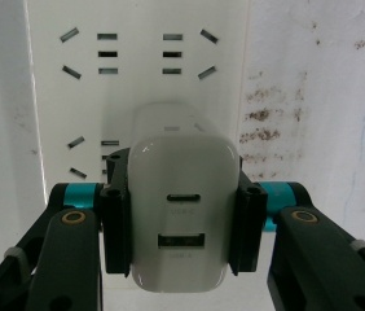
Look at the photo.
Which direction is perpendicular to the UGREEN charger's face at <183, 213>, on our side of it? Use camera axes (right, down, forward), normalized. [0.15, 0.28, -0.95]
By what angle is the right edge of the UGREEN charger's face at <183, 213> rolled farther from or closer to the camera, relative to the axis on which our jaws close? 0 degrees
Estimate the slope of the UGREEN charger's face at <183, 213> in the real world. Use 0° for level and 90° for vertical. 2 degrees
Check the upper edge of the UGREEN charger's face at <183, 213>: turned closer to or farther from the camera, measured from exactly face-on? Closer to the camera
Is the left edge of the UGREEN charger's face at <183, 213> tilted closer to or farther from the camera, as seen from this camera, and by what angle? 9 degrees closer to the camera
